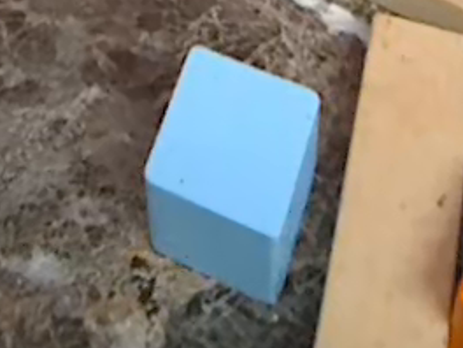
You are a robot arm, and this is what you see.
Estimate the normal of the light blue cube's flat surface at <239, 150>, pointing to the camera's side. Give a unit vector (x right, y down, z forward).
x=-0.01, y=-0.41, z=-0.91

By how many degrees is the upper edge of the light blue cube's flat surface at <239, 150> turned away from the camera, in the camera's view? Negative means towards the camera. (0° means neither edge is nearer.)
25

